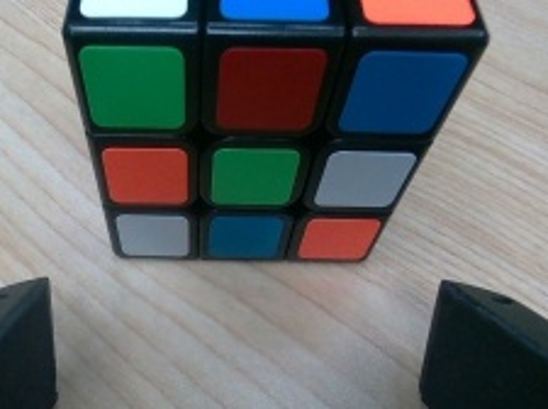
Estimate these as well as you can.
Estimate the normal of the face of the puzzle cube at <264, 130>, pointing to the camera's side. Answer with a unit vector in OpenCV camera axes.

x=0.07, y=0.77, z=-0.63

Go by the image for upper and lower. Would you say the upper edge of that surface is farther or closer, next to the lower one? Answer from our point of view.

closer

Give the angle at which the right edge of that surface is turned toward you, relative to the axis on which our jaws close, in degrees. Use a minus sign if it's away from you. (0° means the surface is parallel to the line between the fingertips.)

1

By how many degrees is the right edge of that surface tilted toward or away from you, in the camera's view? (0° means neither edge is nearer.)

5° away

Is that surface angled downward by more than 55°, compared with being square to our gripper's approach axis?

no

